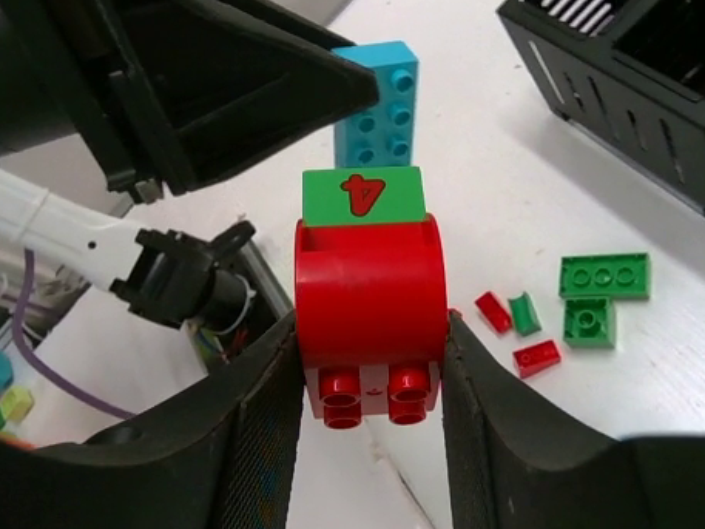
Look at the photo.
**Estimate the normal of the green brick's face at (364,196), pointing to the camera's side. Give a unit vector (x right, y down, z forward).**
x=0.04, y=-0.62, z=-0.79

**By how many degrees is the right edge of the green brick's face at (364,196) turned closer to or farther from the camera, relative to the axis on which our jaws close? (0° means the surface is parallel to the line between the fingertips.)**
farther from the camera by 5 degrees

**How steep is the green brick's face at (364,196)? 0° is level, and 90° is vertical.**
38 degrees

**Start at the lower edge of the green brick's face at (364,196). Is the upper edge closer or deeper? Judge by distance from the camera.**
deeper

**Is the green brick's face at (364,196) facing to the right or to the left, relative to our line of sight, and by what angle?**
to the right by 4 degrees

